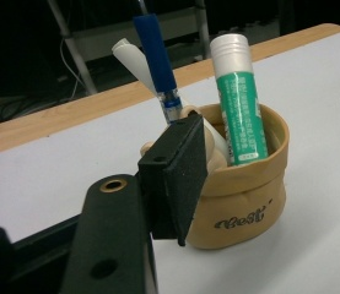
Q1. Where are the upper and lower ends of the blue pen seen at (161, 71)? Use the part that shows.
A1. (144, 15) and (176, 121)

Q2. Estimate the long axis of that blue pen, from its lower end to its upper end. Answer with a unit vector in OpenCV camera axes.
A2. (-0.27, -0.86, -0.43)

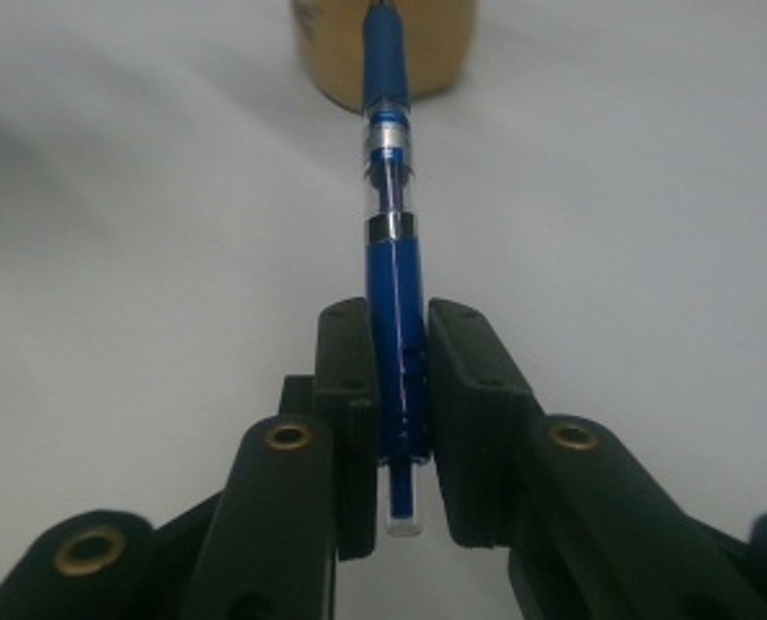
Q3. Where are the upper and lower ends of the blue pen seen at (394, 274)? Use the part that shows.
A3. (380, 3) and (408, 533)

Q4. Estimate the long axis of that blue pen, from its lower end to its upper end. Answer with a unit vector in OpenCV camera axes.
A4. (-0.04, -0.93, 0.35)

